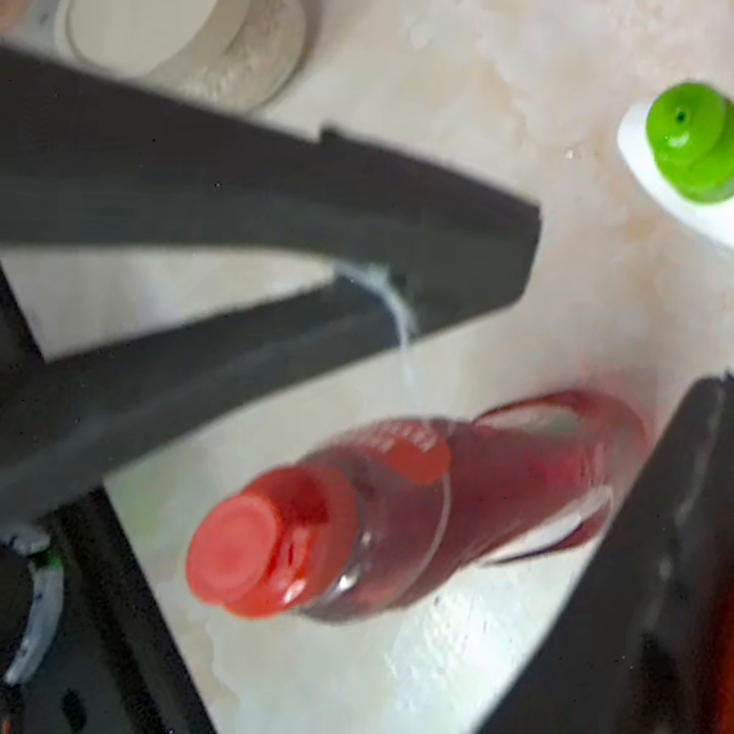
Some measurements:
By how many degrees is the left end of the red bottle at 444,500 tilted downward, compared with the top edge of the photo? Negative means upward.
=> 16
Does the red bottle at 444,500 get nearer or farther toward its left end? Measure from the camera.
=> Nearer.
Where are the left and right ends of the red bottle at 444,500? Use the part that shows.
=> 185,573 and 651,442
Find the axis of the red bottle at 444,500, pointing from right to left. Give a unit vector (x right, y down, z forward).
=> [-0.66, -0.03, -0.75]
